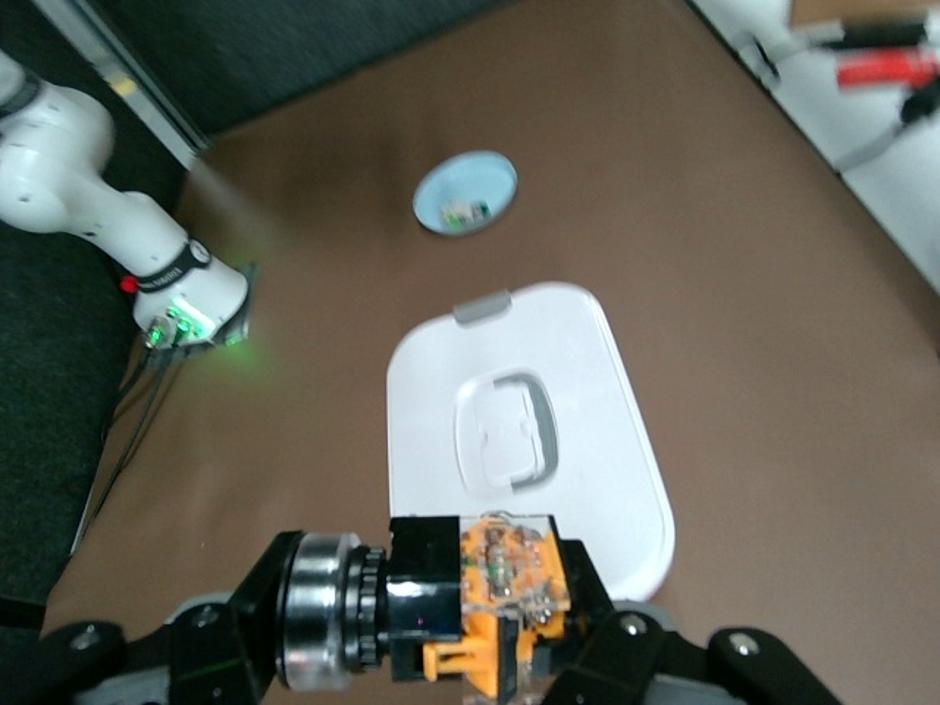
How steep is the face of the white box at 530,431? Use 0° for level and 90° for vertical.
1°
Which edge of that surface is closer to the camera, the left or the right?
right
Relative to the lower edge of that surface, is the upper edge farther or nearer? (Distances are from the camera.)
farther
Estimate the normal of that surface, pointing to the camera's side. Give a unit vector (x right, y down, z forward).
[-0.34, -0.54, -0.77]
